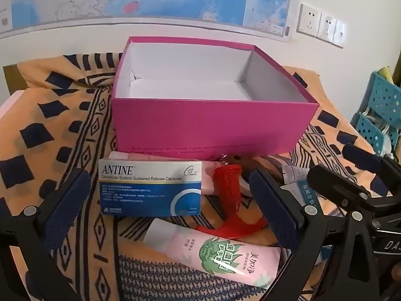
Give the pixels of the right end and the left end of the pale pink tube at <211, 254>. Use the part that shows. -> <279, 267> and <146, 231>
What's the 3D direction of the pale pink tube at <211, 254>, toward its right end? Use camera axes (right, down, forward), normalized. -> [0.93, 0.37, 0.05]
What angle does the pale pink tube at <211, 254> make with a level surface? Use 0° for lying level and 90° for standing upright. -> 7 degrees
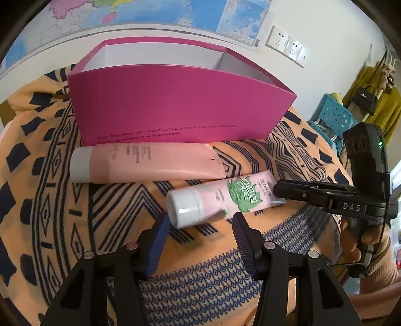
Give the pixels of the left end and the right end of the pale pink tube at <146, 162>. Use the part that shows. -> <69, 165> and <226, 162>
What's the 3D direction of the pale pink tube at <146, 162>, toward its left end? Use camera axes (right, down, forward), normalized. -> [-0.87, 0.00, -0.49]
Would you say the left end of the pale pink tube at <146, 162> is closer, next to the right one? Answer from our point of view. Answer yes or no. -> Yes
